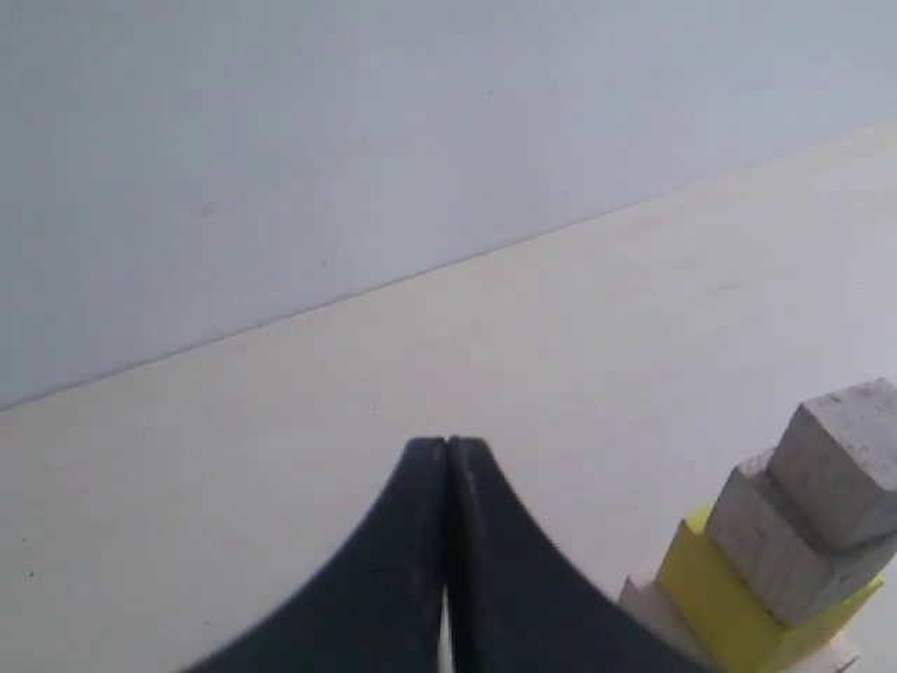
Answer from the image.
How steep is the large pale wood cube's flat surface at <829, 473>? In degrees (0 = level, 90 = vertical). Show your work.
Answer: Normal (right, down, forward): x=-0.94, y=0.23, z=-0.27
Up: x=0.01, y=-0.68, z=-0.73
Result: 88°.
